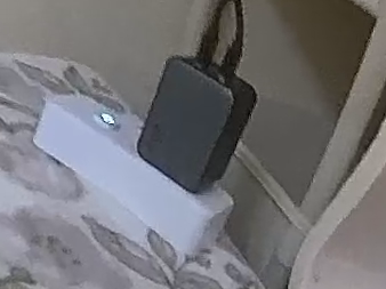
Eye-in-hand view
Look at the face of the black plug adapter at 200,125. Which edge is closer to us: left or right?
right
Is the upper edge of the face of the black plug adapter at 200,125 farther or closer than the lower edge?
closer
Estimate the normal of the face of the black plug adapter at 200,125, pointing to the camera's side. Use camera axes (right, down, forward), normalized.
(-0.32, 0.24, -0.92)
